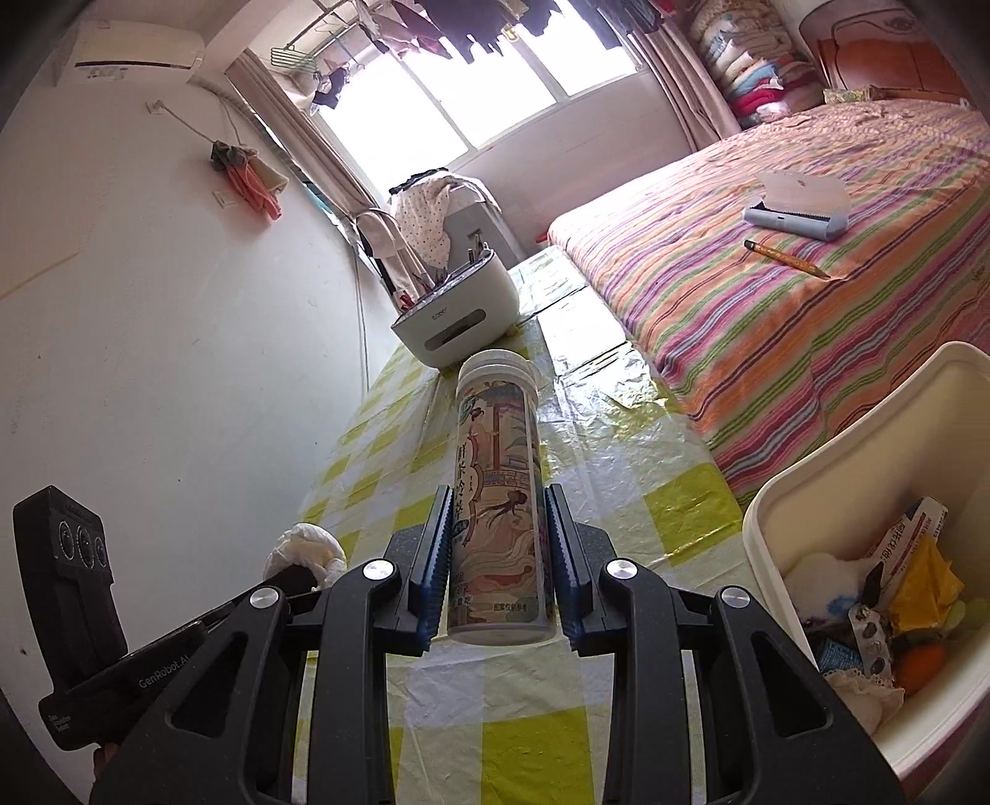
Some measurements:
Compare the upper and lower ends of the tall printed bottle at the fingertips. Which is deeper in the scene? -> upper
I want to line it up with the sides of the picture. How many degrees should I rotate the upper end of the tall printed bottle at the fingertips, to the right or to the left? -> turn it 1° right
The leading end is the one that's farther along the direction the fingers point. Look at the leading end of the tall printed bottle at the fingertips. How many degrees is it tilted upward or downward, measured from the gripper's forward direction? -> 32° up
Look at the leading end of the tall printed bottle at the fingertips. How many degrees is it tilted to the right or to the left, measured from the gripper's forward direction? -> 1° left
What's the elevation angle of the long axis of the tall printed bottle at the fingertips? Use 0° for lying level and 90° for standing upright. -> 15°
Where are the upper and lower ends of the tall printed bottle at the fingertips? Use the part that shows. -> (494, 350) and (502, 645)
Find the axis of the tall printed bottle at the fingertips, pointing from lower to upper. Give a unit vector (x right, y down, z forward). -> [-0.02, -0.73, 0.69]
